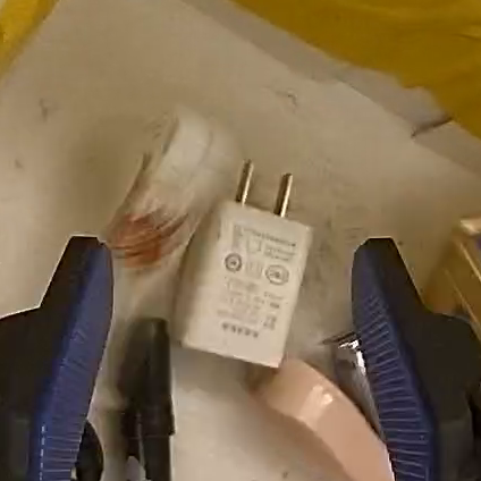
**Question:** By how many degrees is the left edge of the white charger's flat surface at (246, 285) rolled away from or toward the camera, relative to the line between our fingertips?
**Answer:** 16° toward.

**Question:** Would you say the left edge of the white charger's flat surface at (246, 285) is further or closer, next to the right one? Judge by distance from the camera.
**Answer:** Closer.

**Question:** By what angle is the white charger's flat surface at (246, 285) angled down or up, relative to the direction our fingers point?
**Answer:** 33° up.

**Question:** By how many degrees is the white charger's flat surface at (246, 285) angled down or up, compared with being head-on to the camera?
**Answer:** 1° up.

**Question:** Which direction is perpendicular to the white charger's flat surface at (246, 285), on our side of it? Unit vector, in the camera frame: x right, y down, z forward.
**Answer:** (0.31, -0.07, -0.95)

